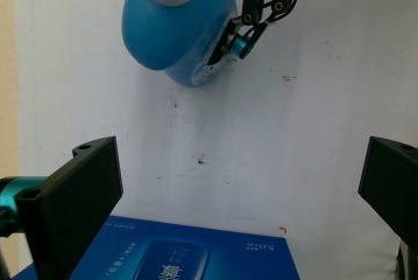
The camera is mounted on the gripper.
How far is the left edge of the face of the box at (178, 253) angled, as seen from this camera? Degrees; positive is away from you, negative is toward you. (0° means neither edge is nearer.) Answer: -6
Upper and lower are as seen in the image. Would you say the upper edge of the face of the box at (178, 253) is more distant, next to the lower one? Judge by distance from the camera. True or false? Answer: True.
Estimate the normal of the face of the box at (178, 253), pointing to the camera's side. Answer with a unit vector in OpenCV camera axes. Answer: [0.10, -0.99, -0.13]
